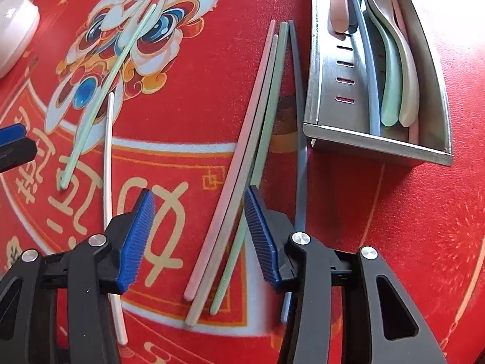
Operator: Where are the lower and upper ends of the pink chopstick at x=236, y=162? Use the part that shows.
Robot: x=187, y=300 and x=273, y=19
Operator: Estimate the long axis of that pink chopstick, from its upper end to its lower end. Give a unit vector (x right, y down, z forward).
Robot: x=-0.29, y=0.95, z=-0.10
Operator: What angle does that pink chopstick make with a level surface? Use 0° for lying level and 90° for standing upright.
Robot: 0 degrees
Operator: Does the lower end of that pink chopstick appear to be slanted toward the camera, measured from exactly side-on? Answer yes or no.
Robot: Yes
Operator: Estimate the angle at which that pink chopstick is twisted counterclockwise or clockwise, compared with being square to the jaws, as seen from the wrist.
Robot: 21 degrees clockwise
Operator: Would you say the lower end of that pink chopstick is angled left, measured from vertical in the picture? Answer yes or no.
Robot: Yes
